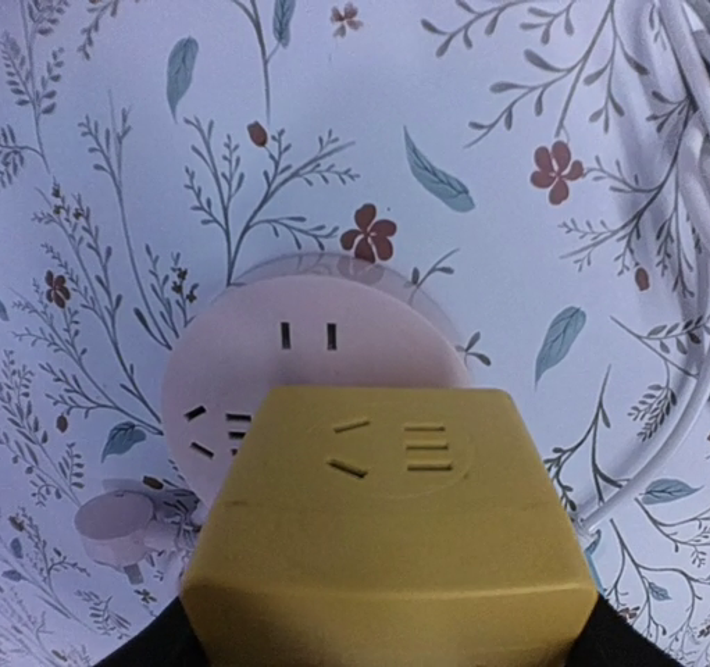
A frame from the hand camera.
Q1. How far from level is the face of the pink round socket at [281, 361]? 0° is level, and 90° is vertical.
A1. 2°.

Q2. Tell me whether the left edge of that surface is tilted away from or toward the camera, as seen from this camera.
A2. Away.

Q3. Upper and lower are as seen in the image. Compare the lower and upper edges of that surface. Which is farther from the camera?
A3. Lower.

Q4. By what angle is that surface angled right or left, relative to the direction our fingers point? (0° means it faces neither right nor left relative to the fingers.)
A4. Left by 2°.

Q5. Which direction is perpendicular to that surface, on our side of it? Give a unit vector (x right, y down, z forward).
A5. x=-0.09, y=0.31, z=-0.94

